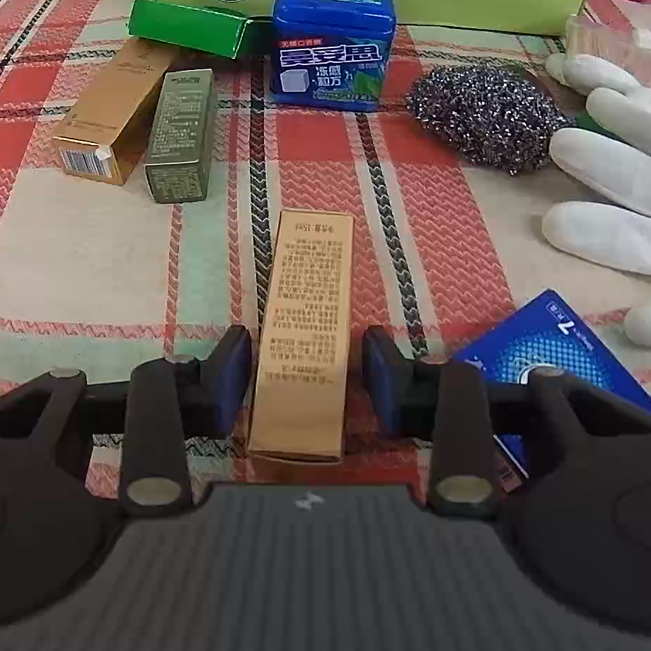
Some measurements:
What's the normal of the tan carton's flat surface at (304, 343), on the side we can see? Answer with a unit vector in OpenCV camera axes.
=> x=0.01, y=-0.46, z=-0.89
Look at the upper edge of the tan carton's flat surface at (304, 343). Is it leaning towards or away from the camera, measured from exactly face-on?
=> away
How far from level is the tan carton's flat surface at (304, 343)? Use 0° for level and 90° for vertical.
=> 4 degrees
